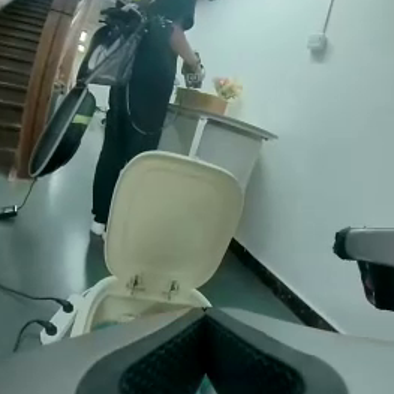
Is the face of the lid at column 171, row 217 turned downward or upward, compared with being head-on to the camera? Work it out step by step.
Normal (right, down, forward): x=0.14, y=0.38, z=-0.92
Result: Downward

